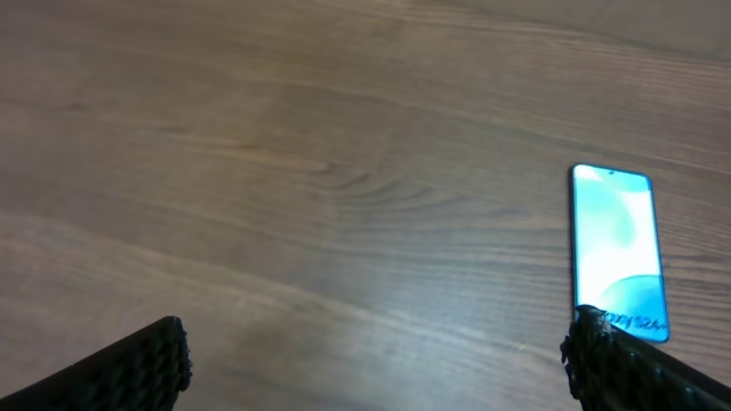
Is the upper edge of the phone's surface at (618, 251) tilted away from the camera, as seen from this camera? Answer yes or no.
Yes
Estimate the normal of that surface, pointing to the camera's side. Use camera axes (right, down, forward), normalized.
(0.02, -0.38, -0.92)
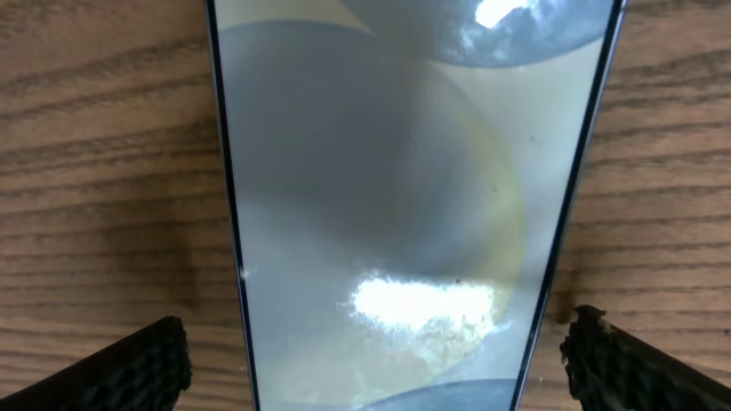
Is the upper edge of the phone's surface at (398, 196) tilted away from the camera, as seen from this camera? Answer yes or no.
No
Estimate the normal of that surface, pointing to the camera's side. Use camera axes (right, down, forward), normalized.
(-0.04, 0.33, -0.94)
